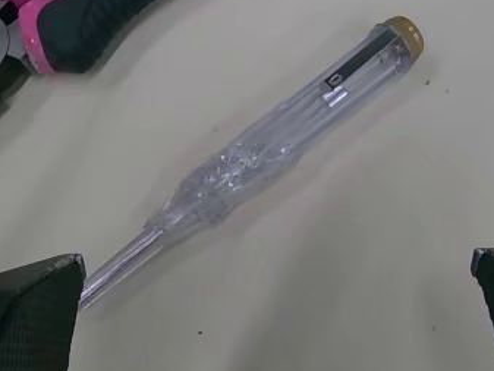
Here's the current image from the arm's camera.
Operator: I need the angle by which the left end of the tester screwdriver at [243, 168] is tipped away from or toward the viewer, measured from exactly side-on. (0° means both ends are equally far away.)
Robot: toward by 4°
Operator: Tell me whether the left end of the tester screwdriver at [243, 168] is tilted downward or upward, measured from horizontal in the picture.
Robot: down
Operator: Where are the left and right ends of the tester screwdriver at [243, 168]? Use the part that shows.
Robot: [76, 300] and [418, 29]
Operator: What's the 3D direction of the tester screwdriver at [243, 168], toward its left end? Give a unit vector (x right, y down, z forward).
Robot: x=-0.78, y=0.62, z=-0.05
